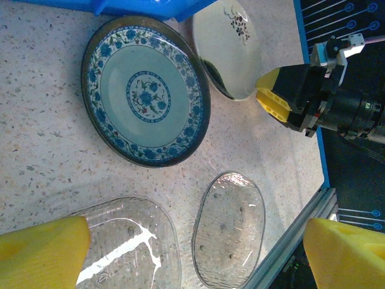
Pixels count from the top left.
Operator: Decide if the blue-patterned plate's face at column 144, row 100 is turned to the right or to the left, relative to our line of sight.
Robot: right
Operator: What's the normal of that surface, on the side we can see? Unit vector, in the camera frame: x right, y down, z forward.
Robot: [0.68, -0.07, -0.73]
